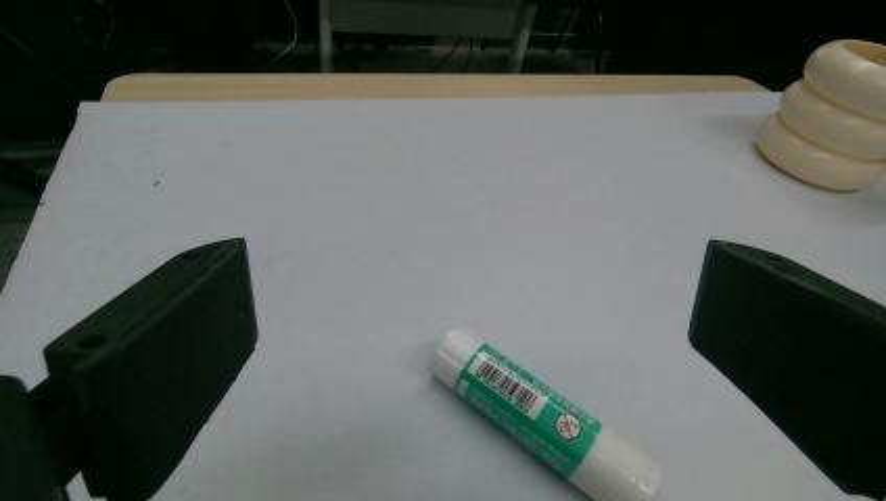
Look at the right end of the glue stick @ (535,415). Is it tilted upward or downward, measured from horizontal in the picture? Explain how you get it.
Ends: right (651,498); left (438,346)
Result: down
